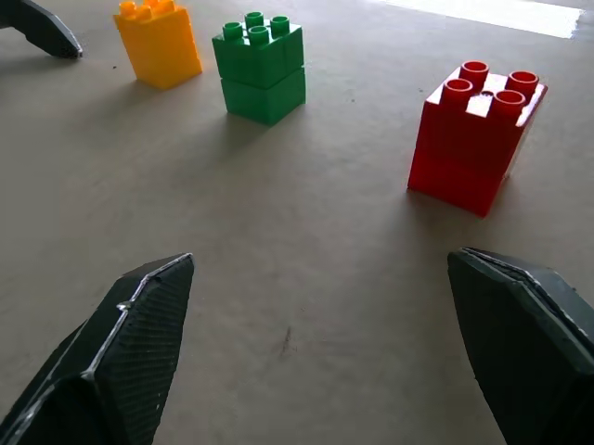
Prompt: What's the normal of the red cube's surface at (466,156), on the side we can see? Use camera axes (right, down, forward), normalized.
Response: [-0.57, 0.57, -0.60]

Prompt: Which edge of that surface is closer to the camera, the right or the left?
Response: the right edge

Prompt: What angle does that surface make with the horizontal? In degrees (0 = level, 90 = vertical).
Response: 84°

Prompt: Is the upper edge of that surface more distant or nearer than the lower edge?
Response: nearer

